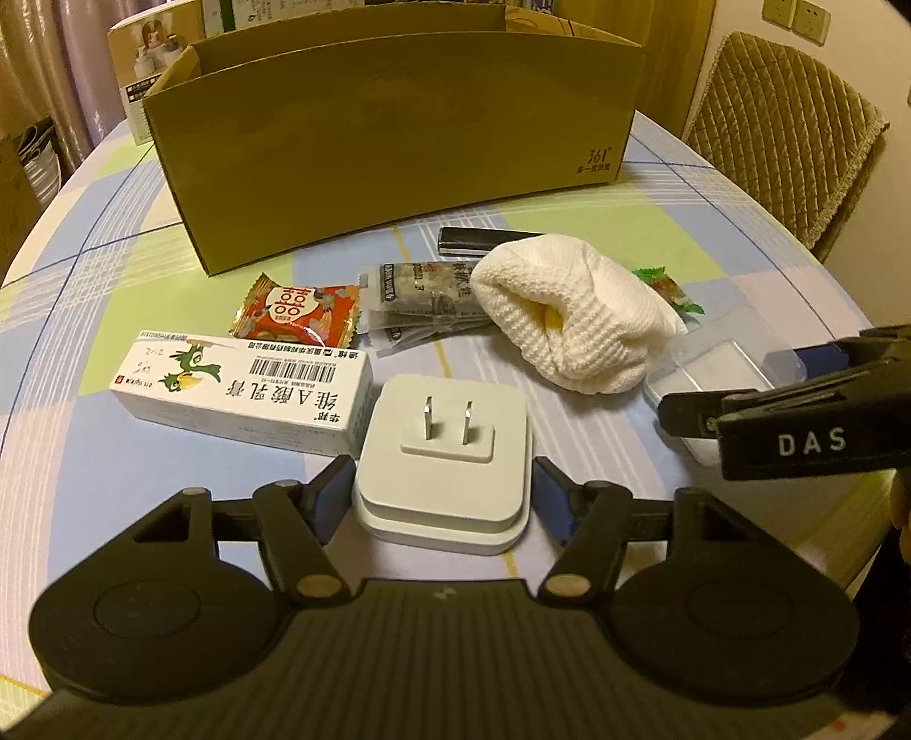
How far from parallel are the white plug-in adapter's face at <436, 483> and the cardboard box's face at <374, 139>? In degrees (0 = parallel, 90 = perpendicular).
86 deg.
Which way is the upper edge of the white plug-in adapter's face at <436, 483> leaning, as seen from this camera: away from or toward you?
Away.
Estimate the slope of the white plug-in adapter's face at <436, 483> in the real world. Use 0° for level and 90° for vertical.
3 deg.
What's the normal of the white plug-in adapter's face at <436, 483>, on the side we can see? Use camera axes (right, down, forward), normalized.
x=0.04, y=-0.63, z=-0.77
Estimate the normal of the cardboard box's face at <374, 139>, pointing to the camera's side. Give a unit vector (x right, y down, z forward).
x=0.41, y=0.76, z=-0.50
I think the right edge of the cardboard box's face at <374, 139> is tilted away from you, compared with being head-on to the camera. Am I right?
Yep.
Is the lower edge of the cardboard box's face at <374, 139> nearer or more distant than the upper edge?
More distant.
